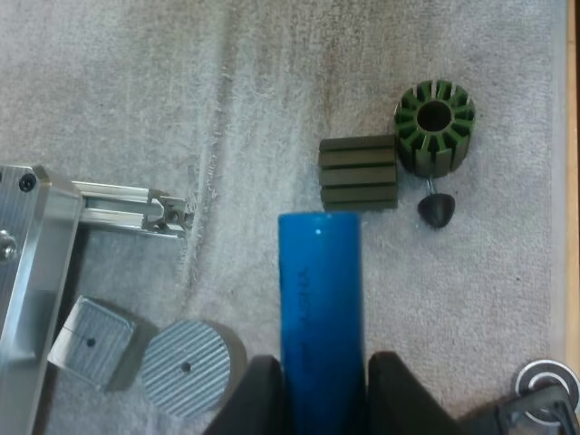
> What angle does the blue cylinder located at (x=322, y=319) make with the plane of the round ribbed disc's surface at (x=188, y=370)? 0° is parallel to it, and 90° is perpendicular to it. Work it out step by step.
Ends: lower (x=326, y=434); upper (x=317, y=212)
Axis, upper to lower (right, down, forward): (0.04, 1.00, -0.07)
Other normal: (-0.22, -0.23, -0.95)
Result: 10°
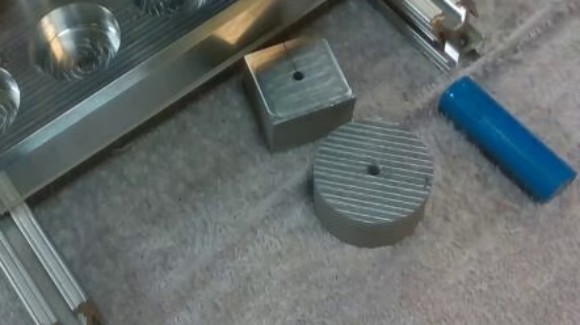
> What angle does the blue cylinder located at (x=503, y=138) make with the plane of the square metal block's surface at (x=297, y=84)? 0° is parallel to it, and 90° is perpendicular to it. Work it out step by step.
Ends: right (x=560, y=191); left (x=448, y=87)
Axis, left to right (right, down, forward): (0.61, 0.70, -0.36)
Other normal: (-0.02, -0.43, -0.90)
Result: 0°
